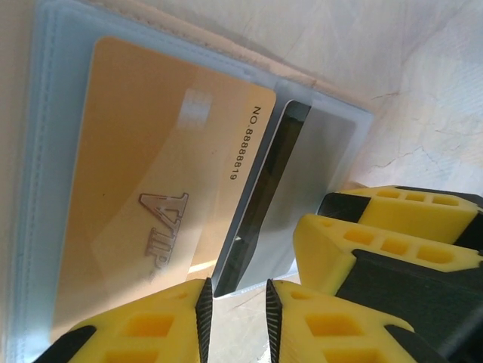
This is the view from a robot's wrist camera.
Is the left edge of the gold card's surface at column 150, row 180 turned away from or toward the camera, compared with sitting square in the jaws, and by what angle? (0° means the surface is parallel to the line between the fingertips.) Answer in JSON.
{"direction": "toward", "degrees": 36}
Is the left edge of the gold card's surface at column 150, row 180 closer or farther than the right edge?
closer
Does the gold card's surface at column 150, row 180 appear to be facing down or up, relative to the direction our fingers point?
down
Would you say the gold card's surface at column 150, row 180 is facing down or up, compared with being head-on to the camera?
down
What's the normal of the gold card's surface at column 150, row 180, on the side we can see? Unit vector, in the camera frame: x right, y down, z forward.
(0.60, 0.45, -0.66)
